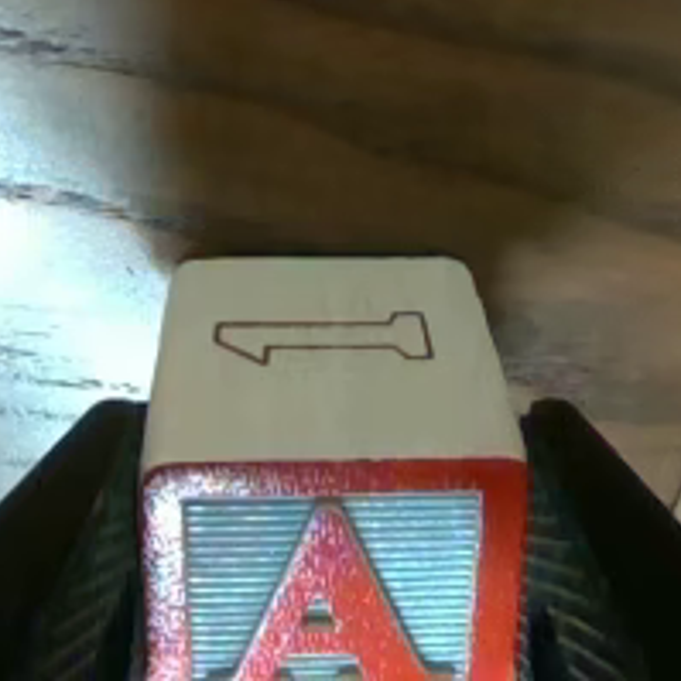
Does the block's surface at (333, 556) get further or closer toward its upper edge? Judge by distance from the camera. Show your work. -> Normal (right, down, forward): (0.05, 0.52, -0.86)
Result: closer
